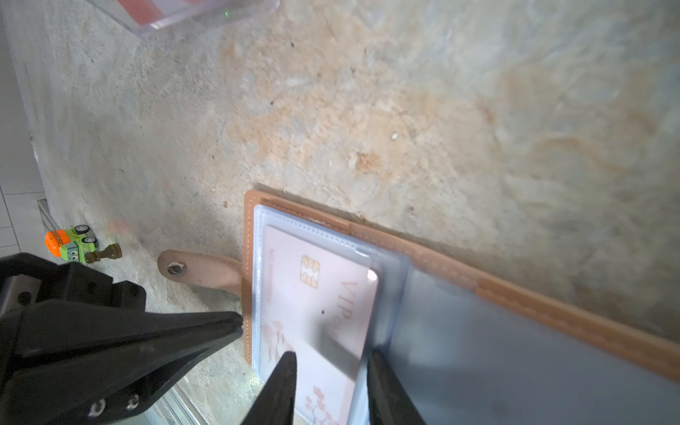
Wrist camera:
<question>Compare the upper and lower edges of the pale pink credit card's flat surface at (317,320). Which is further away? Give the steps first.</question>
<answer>Normal (right, down, forward): [-0.53, 0.14, -0.84]
Result: the lower edge</answer>
